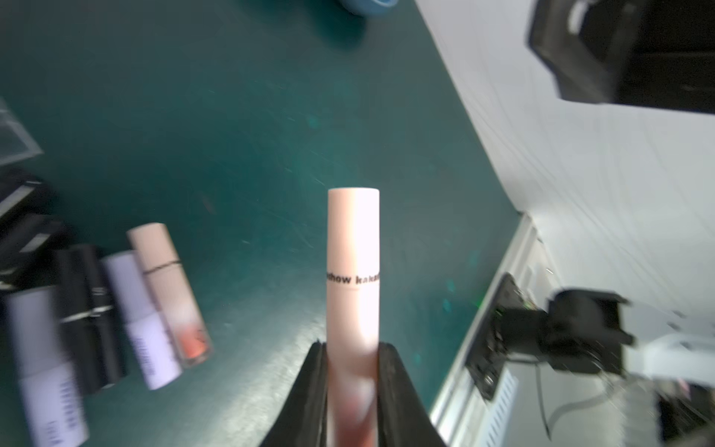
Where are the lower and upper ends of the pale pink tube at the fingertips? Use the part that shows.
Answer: column 352, row 446 and column 353, row 188
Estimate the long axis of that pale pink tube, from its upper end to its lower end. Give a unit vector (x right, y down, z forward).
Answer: (-0.01, 1.00, 0.05)
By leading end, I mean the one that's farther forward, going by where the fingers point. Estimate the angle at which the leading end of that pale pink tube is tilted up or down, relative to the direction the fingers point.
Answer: Up by 64°
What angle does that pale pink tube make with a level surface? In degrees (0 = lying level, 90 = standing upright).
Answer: 14°
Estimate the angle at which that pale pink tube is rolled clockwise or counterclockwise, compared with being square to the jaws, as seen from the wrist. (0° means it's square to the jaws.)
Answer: Clockwise by 1°
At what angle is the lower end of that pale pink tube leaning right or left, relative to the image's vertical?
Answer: 0°
